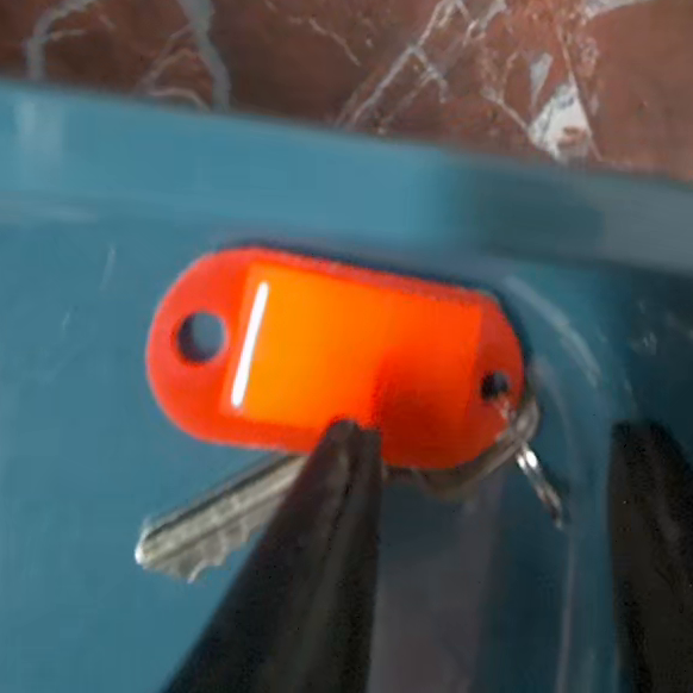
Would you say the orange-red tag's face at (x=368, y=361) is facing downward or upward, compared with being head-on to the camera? downward
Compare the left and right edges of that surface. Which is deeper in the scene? the right edge
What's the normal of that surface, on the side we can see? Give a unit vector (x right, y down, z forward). (0.12, 0.32, -0.94)
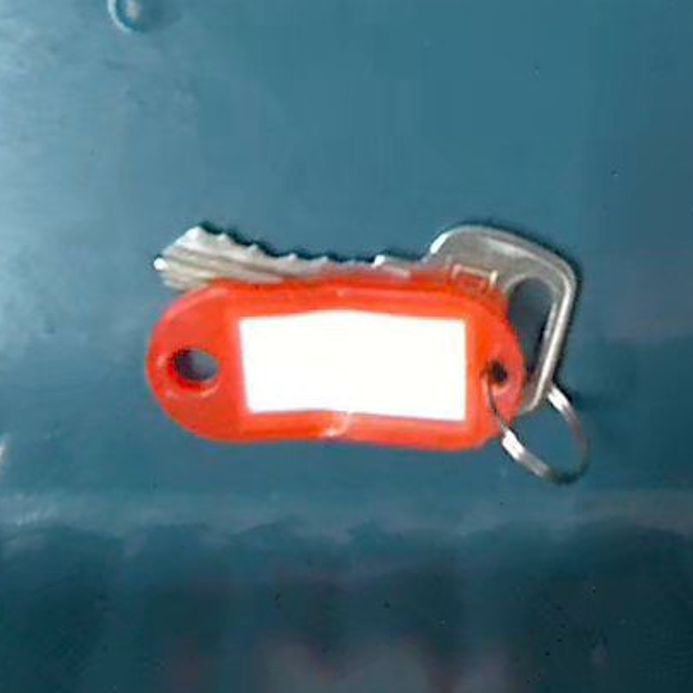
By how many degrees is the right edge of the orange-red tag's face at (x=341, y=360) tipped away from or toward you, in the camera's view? 8° toward me
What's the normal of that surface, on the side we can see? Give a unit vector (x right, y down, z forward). (-0.11, 0.45, -0.89)
